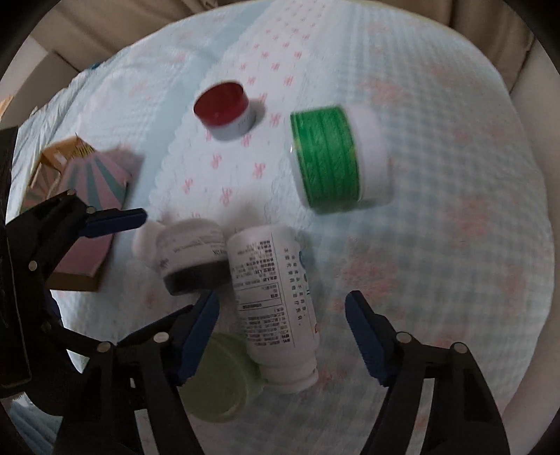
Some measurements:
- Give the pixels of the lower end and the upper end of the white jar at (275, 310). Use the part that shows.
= (294, 393) and (258, 226)
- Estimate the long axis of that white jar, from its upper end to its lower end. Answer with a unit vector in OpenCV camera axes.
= x=0.20, y=0.96, z=-0.21
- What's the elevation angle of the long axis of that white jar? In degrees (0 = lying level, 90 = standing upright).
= 4 deg
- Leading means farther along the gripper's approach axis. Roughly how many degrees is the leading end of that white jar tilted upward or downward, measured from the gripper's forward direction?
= 65 deg up
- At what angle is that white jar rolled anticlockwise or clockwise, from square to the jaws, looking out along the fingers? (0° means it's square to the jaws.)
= 13 deg anticlockwise
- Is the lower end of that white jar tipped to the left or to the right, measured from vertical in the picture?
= Right
